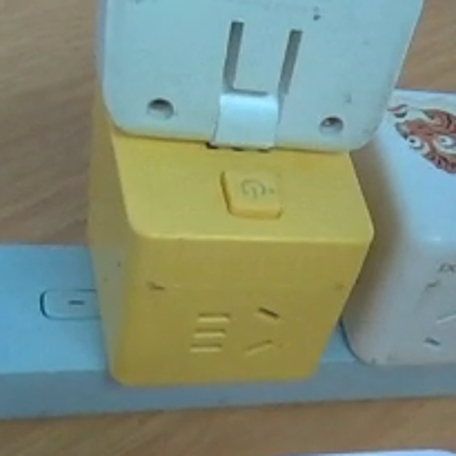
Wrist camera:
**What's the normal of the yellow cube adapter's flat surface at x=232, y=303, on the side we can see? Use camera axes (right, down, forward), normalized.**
x=0.18, y=0.72, z=-0.67

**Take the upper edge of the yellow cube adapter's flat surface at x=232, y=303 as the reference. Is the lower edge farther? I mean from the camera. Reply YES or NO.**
YES

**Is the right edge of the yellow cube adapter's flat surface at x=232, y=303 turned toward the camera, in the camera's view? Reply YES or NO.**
NO

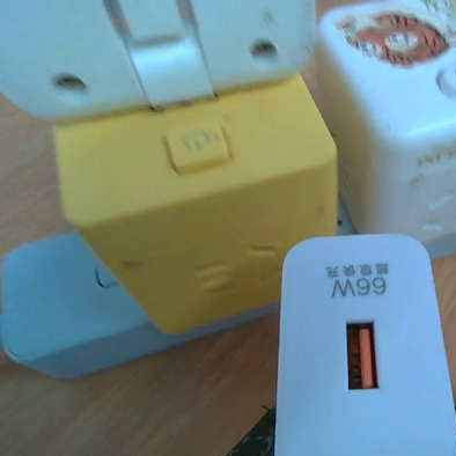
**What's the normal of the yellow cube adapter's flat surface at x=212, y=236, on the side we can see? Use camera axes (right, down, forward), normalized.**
x=0.23, y=0.77, z=-0.60

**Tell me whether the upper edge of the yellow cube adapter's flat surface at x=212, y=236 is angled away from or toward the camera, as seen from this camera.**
Toward the camera.

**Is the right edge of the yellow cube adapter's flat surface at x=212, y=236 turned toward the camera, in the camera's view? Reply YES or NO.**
NO

